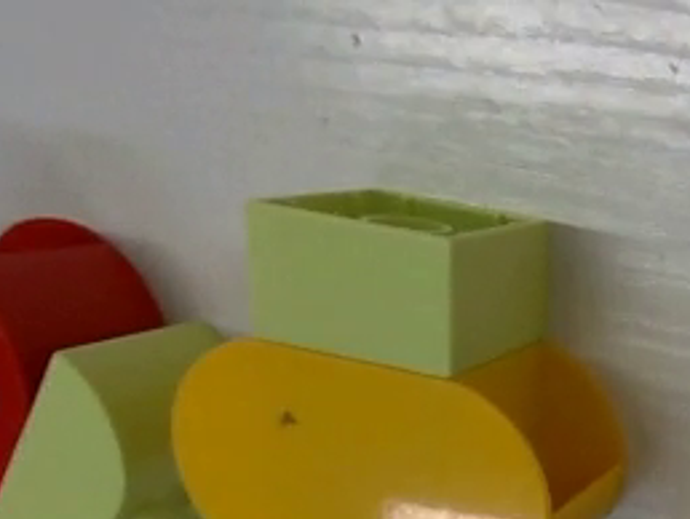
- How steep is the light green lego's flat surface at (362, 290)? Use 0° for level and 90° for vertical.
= 1°.
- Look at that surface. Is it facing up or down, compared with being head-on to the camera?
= Down.
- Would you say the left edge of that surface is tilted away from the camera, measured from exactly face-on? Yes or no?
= Yes.
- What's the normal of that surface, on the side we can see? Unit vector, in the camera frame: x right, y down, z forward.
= (-0.55, 0.12, -0.83)
